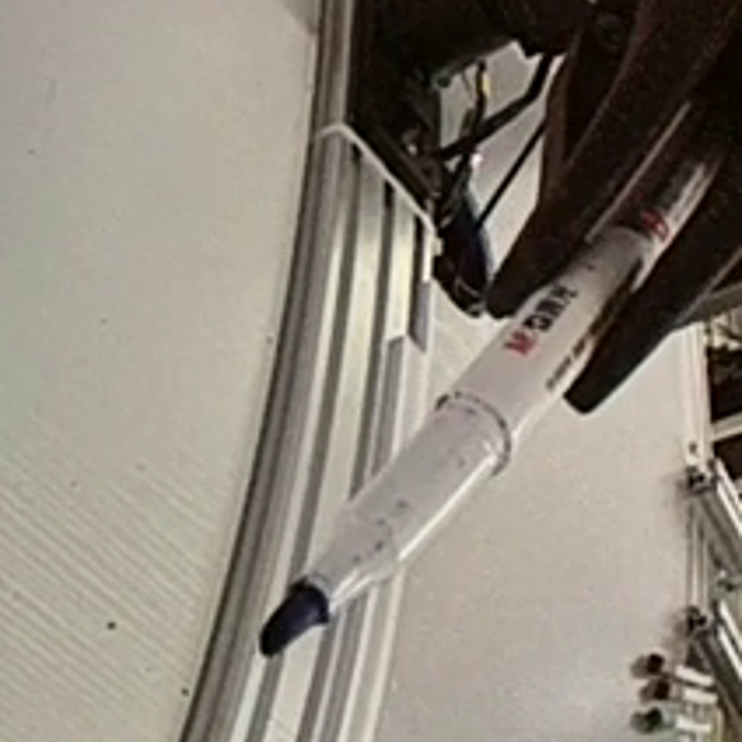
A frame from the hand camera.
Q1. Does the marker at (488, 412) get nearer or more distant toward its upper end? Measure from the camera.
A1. More distant

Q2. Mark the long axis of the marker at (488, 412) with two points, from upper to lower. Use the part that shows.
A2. (687, 147) and (261, 649)

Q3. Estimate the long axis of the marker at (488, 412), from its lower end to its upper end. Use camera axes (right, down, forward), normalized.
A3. x=0.53, y=-0.48, z=0.70

